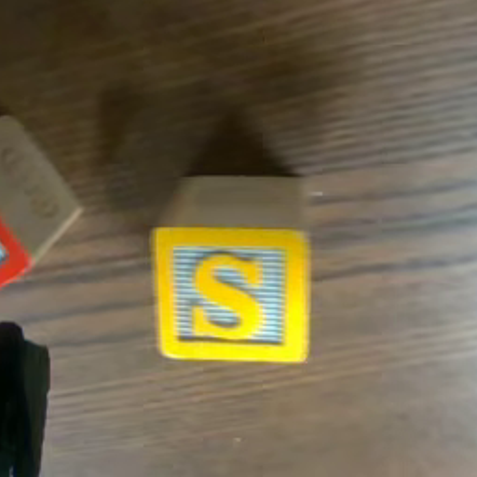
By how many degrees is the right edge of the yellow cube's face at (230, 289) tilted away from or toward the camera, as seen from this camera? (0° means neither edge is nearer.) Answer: toward by 7 degrees
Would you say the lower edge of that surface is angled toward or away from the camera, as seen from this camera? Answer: away
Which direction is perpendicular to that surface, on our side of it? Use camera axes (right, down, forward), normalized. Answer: (-0.09, 0.43, -0.90)
